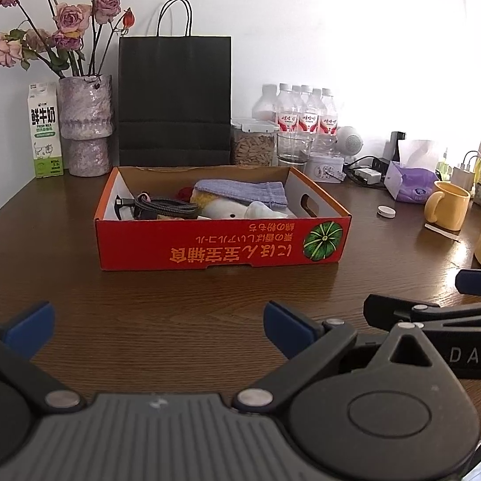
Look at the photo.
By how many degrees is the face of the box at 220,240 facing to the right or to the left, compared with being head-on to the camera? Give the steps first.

Normal (right, down, forward): x=0.22, y=0.53, z=-0.82
Result: right by 12°

